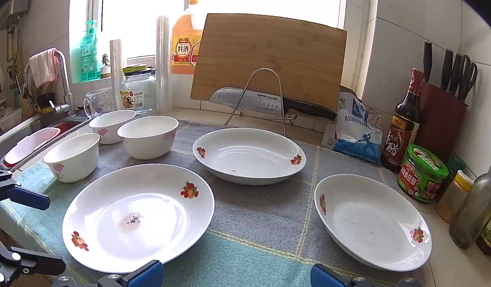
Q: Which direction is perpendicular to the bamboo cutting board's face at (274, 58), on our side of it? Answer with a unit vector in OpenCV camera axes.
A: [-0.19, 0.09, -0.98]
